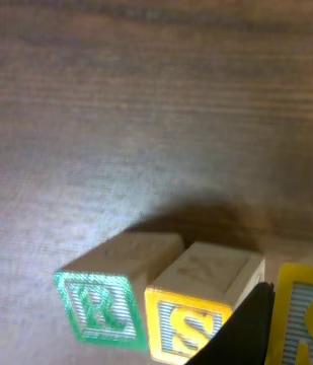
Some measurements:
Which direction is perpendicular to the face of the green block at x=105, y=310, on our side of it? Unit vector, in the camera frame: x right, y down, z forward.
[-0.58, 0.30, -0.76]
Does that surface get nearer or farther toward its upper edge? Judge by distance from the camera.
nearer
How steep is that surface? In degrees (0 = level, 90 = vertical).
1 degree
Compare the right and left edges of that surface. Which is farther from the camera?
left
